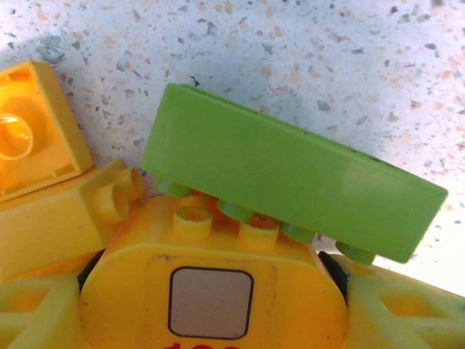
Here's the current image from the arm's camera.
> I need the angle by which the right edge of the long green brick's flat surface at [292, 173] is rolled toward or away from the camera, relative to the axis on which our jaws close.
Away from the camera by 1°
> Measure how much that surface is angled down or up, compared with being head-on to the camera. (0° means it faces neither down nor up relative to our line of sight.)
Down by 15°
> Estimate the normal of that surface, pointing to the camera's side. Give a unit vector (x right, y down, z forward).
x=0.06, y=0.25, z=-0.97
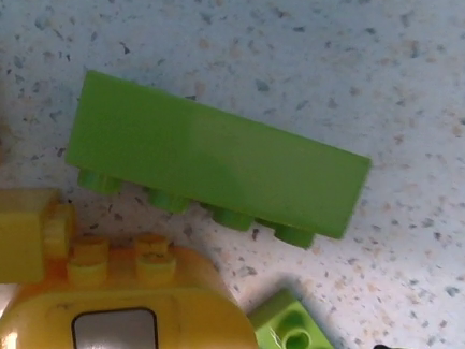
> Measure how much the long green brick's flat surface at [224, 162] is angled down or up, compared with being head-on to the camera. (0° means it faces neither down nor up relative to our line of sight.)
Down by 7°
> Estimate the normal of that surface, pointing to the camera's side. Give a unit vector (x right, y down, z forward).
x=0.26, y=0.15, z=-0.96
